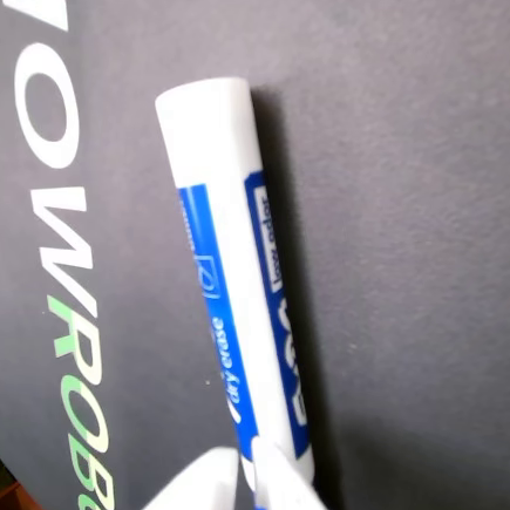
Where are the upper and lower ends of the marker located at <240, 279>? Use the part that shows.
<199, 81> and <284, 486>
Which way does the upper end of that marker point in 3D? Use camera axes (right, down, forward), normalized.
[-0.19, -0.96, -0.20]
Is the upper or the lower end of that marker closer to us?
The upper end.
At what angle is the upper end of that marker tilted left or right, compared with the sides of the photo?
Left by 12 degrees.
